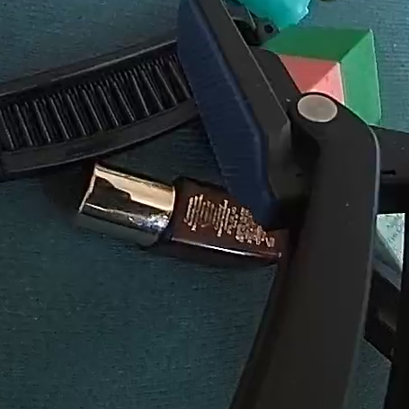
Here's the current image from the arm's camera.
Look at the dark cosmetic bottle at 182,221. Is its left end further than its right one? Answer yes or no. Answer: No.
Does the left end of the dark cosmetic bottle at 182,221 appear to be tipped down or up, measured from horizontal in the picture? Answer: Up.
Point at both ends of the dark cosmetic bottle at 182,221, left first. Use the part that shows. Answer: 84,186 and 282,249
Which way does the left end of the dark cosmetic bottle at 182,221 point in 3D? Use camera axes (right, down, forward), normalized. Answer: x=-0.88, y=-0.33, z=-0.35
